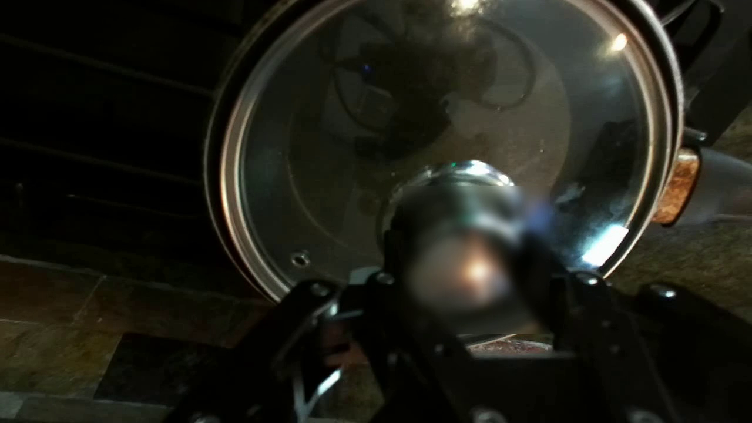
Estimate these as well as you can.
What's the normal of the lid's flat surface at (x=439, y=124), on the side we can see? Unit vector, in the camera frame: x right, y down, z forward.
x=0.05, y=0.54, z=-0.84
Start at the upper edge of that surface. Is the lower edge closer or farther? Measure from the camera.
Farther
